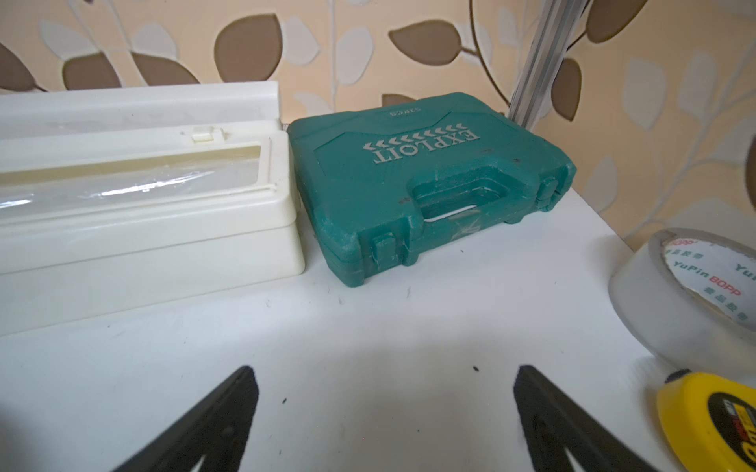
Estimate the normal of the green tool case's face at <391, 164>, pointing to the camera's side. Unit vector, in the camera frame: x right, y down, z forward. x=0.04, y=-0.69, z=-0.73
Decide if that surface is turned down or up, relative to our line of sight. up
